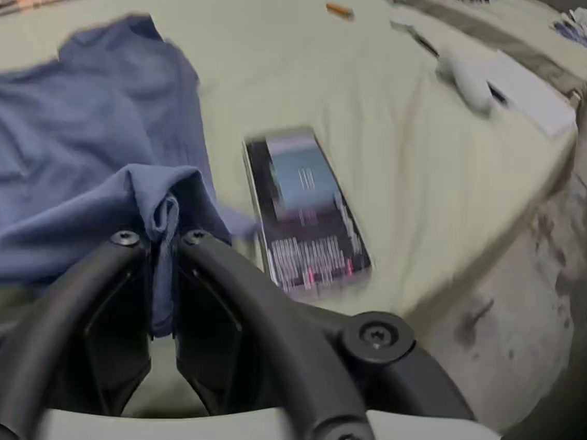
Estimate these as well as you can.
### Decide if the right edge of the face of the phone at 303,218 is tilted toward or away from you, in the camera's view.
Away from me.

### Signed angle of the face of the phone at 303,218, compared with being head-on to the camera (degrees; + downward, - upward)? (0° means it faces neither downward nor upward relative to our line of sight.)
-34

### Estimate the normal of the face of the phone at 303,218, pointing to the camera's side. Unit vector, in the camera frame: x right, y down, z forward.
x=0.13, y=-0.55, z=-0.82

